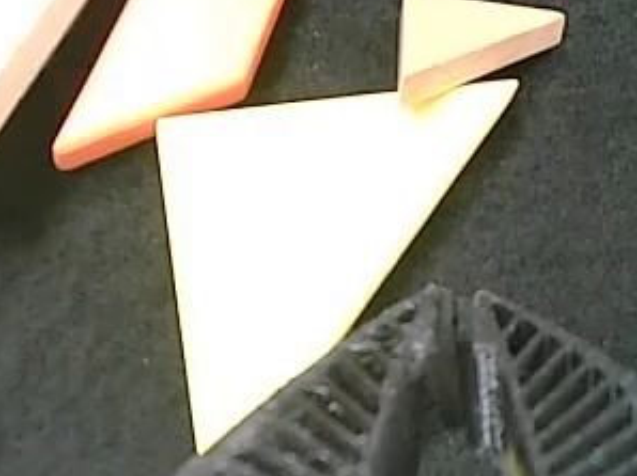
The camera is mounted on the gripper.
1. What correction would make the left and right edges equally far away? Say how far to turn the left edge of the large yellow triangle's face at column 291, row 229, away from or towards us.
turn it 3 deg away from us
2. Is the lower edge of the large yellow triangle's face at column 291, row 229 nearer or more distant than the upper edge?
nearer
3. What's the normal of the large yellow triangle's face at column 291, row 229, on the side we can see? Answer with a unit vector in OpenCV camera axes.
(0.07, -0.33, -0.94)
